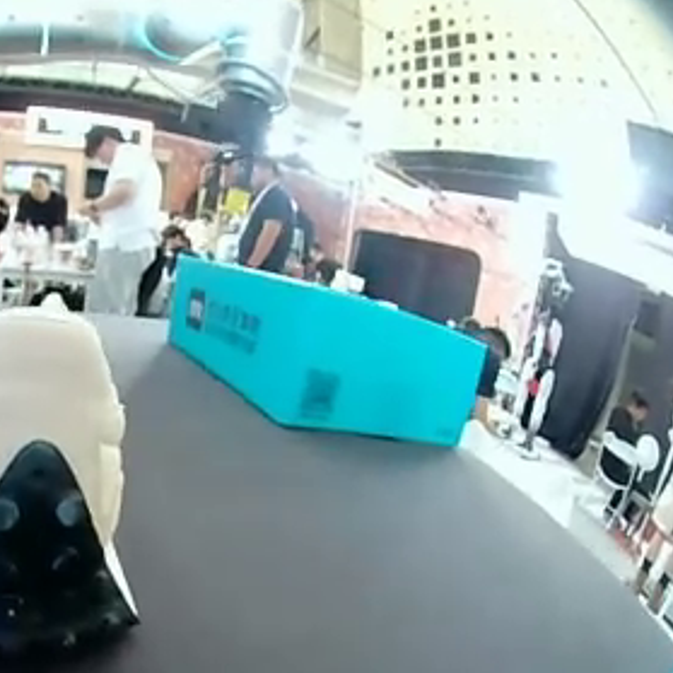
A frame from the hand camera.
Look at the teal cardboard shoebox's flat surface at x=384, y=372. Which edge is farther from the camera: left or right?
right
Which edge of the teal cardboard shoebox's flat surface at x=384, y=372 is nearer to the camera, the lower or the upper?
upper
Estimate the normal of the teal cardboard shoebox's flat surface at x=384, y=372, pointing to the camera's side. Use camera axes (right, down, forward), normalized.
[0.58, 0.23, -0.78]
